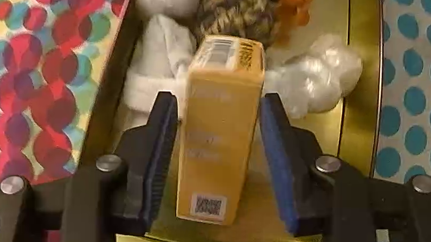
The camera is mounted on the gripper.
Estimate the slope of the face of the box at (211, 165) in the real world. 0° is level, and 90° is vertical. 31°
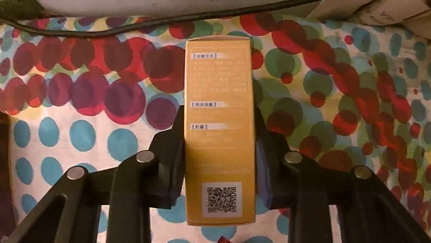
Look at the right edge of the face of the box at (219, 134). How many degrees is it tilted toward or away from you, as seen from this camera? 0°
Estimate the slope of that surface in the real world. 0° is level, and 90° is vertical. 3°
